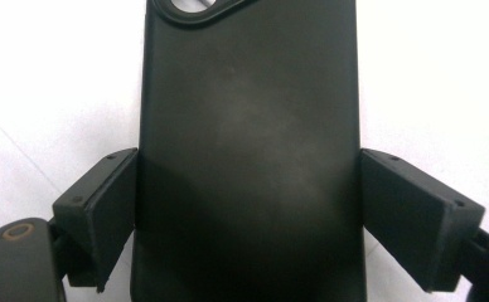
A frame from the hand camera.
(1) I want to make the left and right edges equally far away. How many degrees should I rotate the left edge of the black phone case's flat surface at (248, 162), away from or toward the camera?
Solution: turn it 4 degrees away from the camera
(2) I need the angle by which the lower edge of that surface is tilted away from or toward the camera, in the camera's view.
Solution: 2 degrees toward
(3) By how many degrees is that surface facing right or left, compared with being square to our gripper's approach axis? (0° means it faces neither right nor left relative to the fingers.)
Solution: 3 degrees left
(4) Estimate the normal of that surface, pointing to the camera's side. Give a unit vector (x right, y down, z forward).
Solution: x=0.05, y=-0.07, z=-1.00
